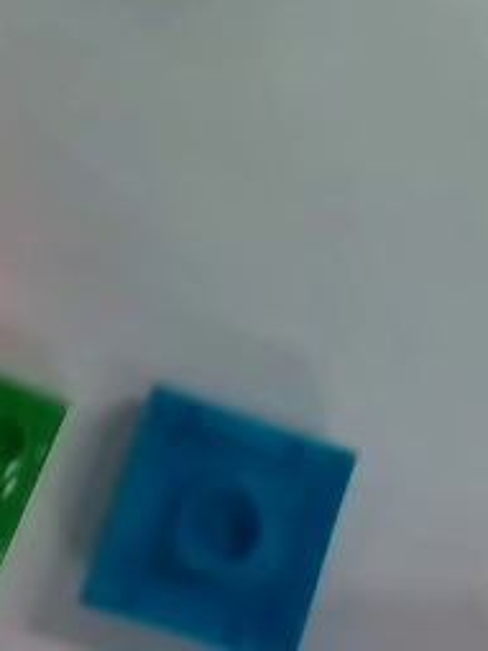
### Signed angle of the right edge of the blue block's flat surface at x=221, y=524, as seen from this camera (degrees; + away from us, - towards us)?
6

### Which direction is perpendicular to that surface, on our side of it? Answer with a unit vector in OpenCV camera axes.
[0.11, -0.03, -0.99]

